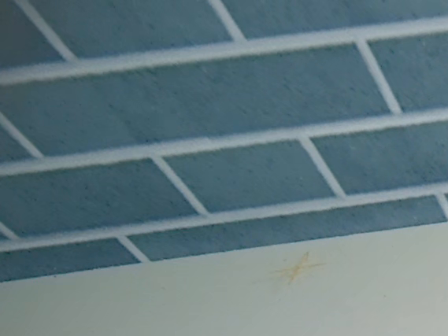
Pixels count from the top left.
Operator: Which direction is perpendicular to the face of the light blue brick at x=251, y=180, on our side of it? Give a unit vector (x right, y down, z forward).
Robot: [-0.49, 0.49, -0.72]
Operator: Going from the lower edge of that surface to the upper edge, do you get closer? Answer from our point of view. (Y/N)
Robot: Y
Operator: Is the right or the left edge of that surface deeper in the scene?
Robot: left
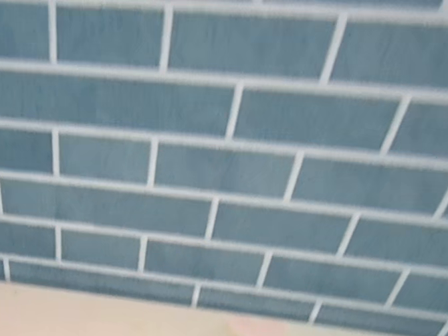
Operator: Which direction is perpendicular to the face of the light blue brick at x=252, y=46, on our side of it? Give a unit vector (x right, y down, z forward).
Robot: [-0.01, 0.32, -0.95]
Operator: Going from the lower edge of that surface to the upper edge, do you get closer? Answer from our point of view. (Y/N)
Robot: Y
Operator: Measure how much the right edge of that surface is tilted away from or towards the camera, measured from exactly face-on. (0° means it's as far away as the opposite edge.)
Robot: 2 degrees away
